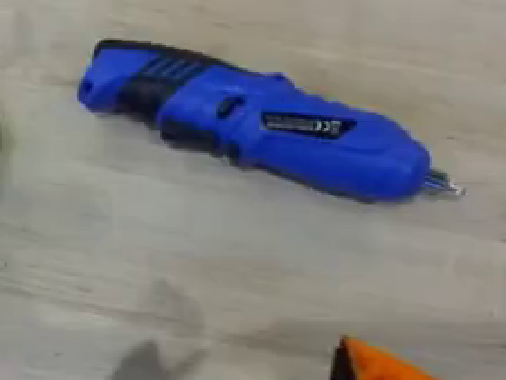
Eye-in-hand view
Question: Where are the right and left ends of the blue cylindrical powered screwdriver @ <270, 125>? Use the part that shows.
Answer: <462, 193> and <86, 61>

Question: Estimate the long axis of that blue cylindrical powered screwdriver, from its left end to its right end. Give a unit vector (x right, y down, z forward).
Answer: [0.93, 0.35, -0.07]

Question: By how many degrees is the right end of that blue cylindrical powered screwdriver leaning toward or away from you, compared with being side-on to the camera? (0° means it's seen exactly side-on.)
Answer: Toward me by 5 degrees.

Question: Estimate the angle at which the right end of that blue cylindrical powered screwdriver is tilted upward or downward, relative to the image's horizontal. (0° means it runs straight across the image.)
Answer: Downward by 19 degrees.

